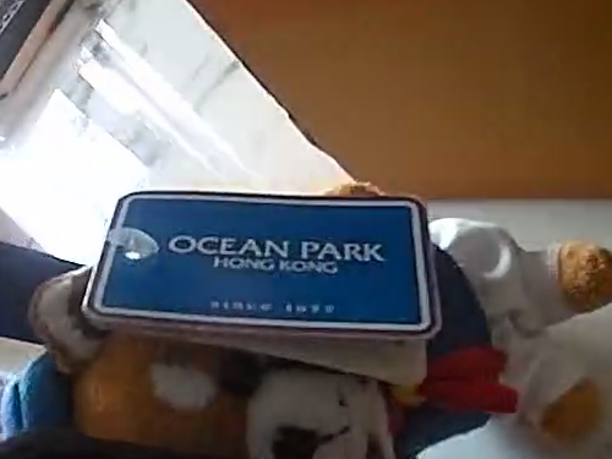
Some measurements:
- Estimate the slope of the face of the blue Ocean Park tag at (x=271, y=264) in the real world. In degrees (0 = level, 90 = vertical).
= 37°
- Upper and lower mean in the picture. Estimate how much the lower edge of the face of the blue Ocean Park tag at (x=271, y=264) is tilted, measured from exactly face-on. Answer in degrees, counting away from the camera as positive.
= -38
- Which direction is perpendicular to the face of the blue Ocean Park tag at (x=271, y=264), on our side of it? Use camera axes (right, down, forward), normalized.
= (0.05, -0.64, -0.77)
